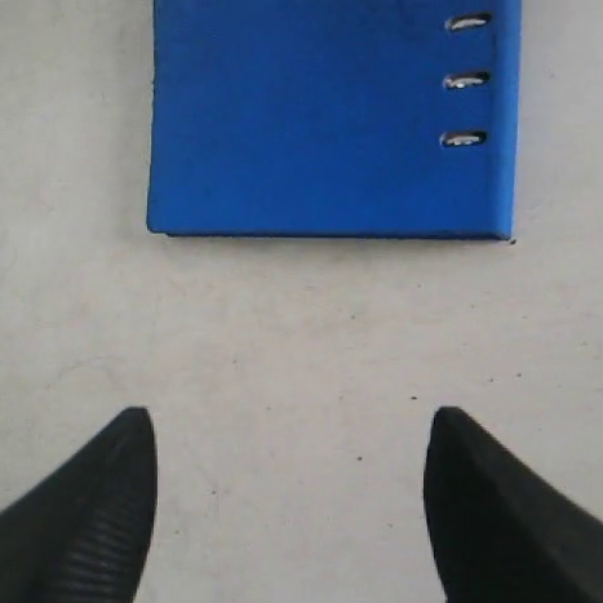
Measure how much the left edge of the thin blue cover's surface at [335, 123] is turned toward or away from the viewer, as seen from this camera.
26 degrees away

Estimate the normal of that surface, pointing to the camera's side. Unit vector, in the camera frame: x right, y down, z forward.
[-0.47, -0.02, -0.88]

